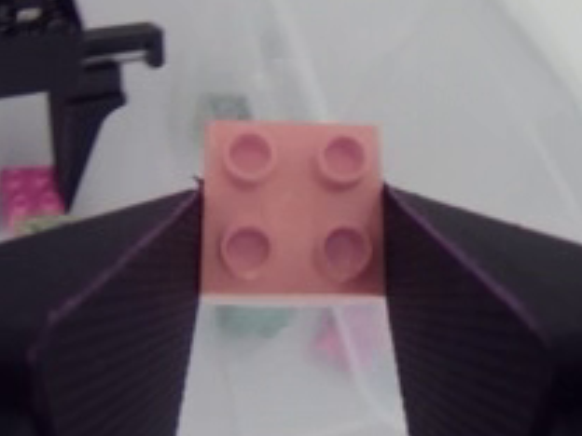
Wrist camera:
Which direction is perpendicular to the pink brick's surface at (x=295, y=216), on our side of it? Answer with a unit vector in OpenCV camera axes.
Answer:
x=0.04, y=-0.09, z=-0.99
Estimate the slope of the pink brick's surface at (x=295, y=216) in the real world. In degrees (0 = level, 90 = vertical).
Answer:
34°
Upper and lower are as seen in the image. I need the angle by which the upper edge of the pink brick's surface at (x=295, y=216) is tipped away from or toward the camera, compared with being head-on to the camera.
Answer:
Away from the camera by 5°
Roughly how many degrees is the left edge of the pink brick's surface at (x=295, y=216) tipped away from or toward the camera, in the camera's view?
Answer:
Toward the camera by 3°
